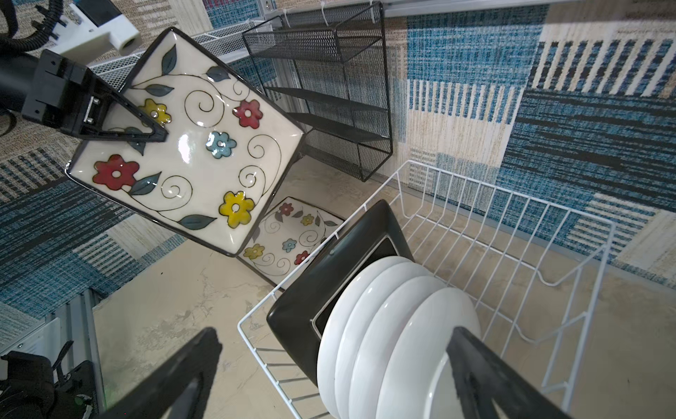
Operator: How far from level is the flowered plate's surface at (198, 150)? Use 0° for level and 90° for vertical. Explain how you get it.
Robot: Normal (right, down, forward): x=0.37, y=0.04, z=-0.93
Up: x=-0.17, y=-0.73, z=-0.66
Result: 58°
